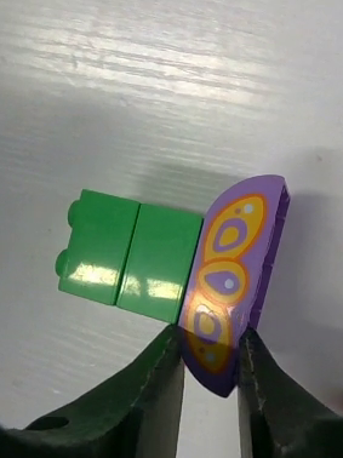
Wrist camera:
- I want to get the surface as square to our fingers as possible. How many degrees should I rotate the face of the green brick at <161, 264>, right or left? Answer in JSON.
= {"turn": "right", "degrees": 13}
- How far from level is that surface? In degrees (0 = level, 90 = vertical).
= 8 degrees
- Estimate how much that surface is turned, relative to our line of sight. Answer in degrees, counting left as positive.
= 18
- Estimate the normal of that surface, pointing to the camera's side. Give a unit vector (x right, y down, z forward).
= [-0.29, 0.00, -0.96]
